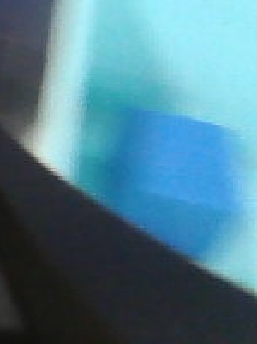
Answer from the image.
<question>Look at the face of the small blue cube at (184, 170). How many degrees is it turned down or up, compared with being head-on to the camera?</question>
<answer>up by 31 deg</answer>
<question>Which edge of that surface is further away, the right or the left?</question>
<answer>right</answer>
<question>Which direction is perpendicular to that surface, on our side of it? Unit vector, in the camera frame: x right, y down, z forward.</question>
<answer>x=0.22, y=-0.50, z=-0.84</answer>
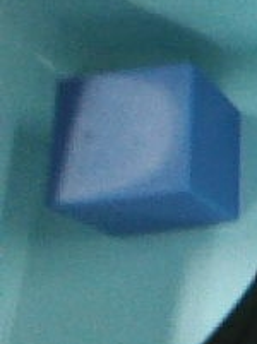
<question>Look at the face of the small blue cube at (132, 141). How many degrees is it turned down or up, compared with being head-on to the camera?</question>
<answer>up by 22 deg</answer>
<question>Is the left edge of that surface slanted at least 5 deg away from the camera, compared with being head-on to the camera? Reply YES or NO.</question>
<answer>YES</answer>
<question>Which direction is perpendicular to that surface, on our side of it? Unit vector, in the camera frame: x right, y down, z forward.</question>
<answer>x=-0.42, y=-0.31, z=-0.85</answer>
